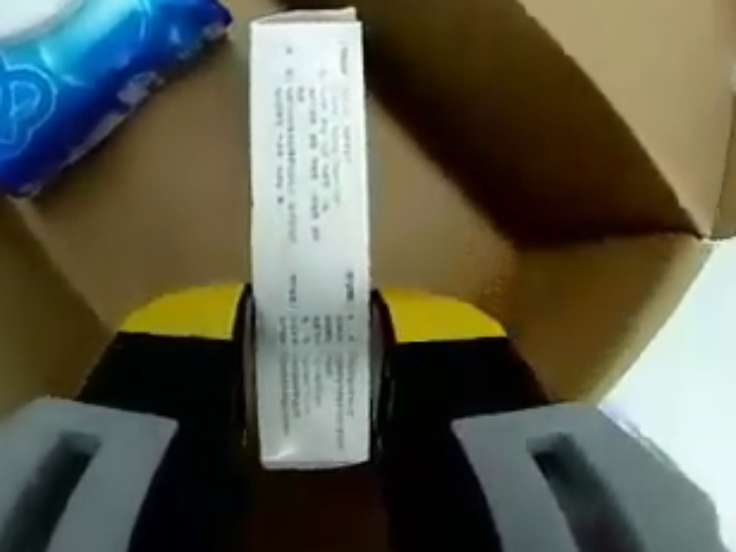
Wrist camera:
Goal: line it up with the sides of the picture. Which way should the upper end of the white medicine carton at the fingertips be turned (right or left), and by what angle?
0°

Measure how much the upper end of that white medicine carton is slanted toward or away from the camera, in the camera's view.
5° toward

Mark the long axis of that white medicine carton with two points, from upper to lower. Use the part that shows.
(309, 11) and (311, 470)

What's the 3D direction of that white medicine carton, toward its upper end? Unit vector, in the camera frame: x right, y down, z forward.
x=-0.01, y=-0.99, z=-0.14

